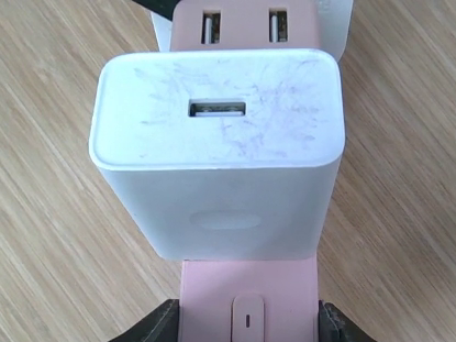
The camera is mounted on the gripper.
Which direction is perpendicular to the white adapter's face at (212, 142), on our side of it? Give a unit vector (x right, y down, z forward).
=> (-0.08, -0.50, -0.86)
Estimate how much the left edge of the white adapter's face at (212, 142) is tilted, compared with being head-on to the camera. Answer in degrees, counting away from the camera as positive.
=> 8
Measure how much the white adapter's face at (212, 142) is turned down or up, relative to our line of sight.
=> up by 34 degrees
